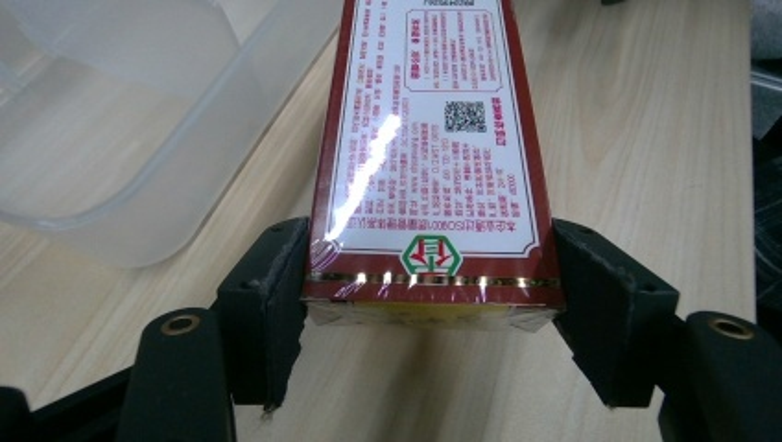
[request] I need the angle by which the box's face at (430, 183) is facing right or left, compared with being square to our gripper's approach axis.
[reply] 1° left
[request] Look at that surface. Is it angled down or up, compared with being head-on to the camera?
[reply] up
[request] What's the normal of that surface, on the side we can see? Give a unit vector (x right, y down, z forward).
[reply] [-0.01, -0.41, -0.91]
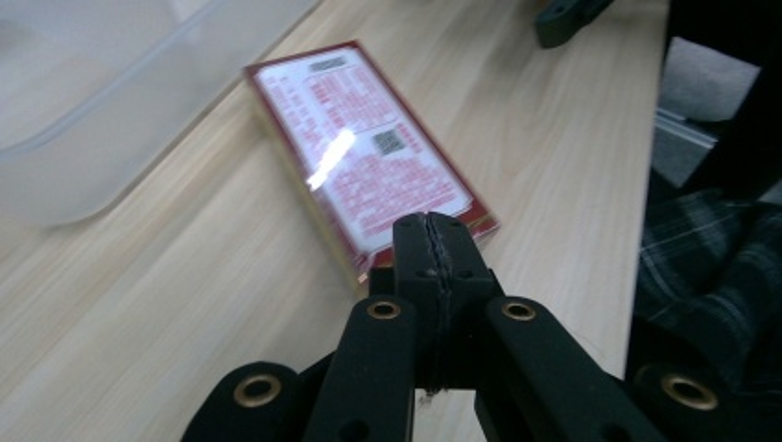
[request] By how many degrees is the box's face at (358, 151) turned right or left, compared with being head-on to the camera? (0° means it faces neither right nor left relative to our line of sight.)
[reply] 5° right
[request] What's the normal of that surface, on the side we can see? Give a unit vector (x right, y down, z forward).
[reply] [0.14, -0.50, -0.85]
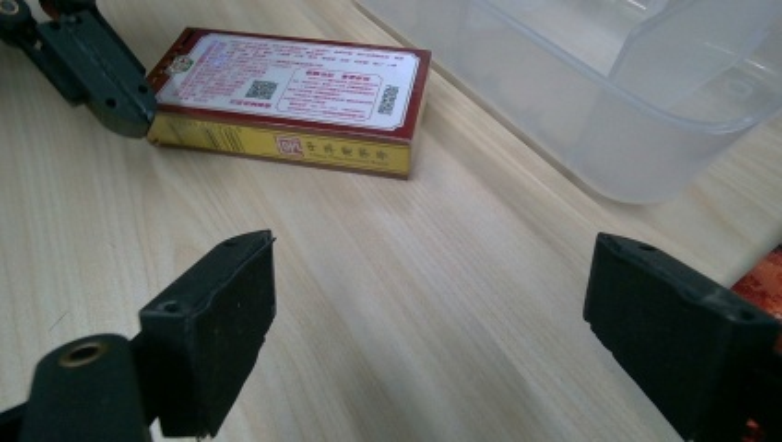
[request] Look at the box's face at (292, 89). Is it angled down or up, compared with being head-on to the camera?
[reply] up
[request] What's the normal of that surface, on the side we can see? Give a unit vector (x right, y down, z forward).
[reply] [-0.02, -0.54, -0.84]
